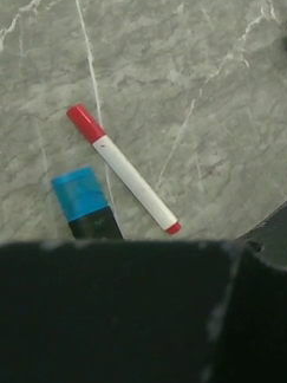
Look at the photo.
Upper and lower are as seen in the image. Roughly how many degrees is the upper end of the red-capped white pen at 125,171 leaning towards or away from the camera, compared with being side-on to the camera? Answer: 0 degrees
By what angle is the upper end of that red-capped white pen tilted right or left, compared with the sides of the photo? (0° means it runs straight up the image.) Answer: 40 degrees left
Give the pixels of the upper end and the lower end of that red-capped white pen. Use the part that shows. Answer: 71,107 and 176,232
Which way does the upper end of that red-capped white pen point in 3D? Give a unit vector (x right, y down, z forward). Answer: x=-0.62, y=-0.79, z=-0.04
